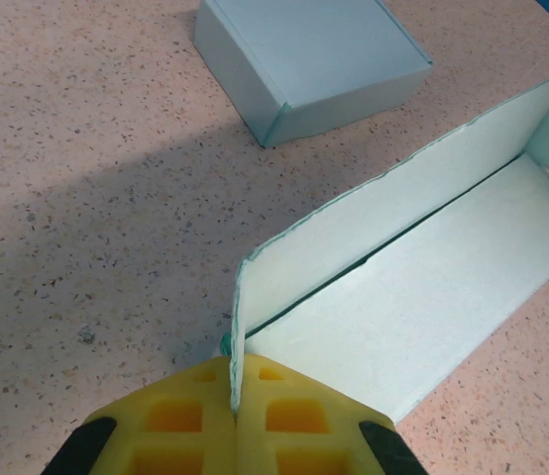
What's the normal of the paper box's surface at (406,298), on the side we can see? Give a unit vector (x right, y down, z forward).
[0.35, -0.36, -0.87]
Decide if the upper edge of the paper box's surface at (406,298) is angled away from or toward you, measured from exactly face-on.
Away.
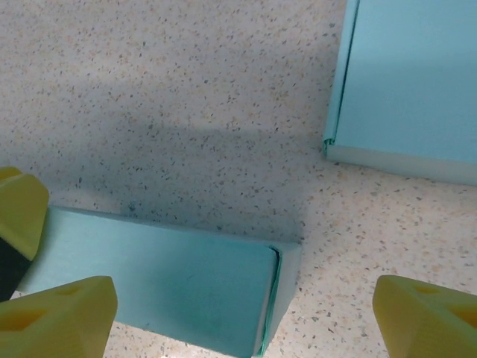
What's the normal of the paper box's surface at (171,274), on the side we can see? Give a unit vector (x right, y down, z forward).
[-0.21, -0.28, -0.94]
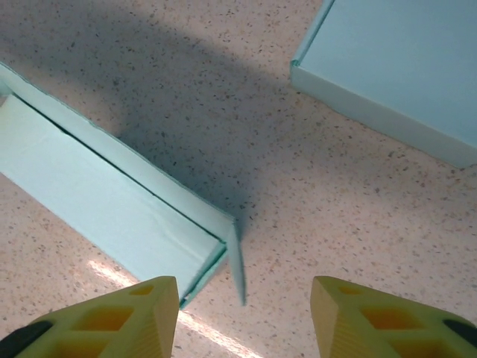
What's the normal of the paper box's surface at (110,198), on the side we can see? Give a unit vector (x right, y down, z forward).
[-0.10, -0.10, -0.99]
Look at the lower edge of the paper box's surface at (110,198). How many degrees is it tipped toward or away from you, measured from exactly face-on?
2° toward.
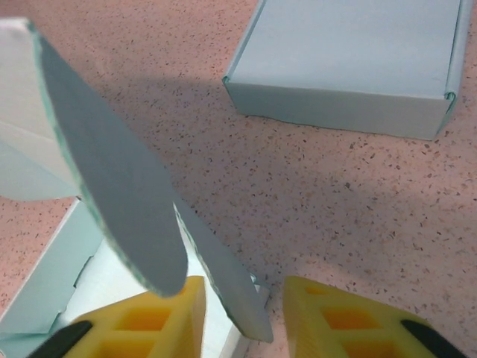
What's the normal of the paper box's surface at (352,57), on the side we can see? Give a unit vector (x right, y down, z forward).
[-0.31, -0.41, -0.86]
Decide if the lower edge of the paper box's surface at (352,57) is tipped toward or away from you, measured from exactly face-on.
Toward.
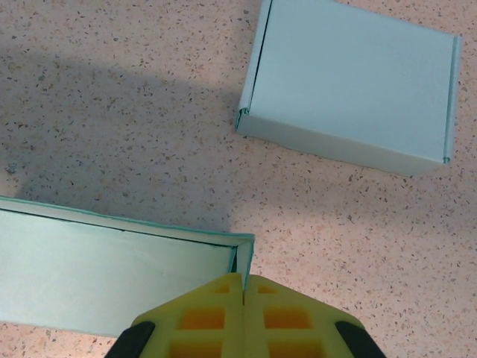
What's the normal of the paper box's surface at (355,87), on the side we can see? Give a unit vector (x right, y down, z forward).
[0.10, -0.15, -0.98]
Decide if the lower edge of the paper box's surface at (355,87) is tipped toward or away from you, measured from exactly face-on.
Toward.
